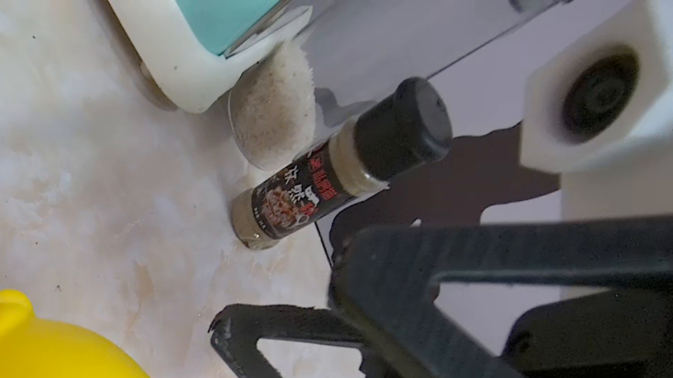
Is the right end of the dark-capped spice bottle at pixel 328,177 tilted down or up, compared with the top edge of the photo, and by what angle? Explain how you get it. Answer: Ends: right 445,106; left 235,233
Result: 31° up
